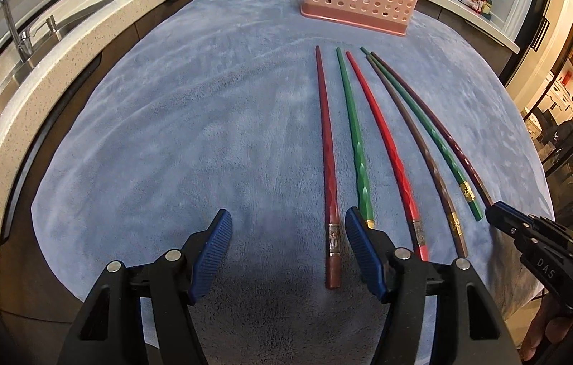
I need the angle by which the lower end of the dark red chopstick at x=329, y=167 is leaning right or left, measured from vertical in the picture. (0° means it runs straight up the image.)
right by 4°
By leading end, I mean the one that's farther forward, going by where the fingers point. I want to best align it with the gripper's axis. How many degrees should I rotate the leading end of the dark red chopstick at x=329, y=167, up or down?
turn it down by 42°
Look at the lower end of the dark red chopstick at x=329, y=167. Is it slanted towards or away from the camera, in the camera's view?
towards
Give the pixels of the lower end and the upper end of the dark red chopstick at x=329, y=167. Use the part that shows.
x=334, y=288 and x=316, y=46
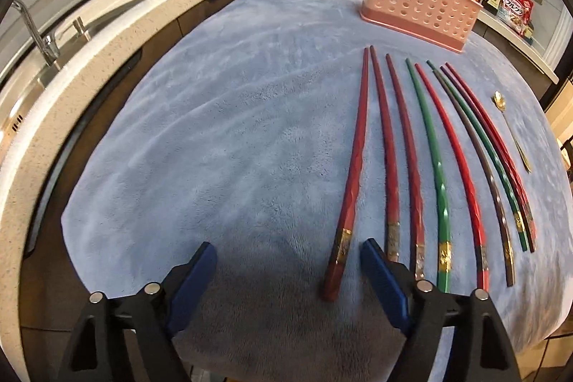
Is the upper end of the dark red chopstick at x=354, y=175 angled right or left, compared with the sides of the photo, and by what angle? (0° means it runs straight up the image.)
right by 9°
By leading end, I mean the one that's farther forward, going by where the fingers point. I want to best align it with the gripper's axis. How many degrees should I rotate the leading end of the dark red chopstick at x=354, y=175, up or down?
turn it down by 50°
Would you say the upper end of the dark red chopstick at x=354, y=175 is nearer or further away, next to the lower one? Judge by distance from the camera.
further away
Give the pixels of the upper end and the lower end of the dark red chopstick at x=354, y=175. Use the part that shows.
x=365, y=48 and x=327, y=301
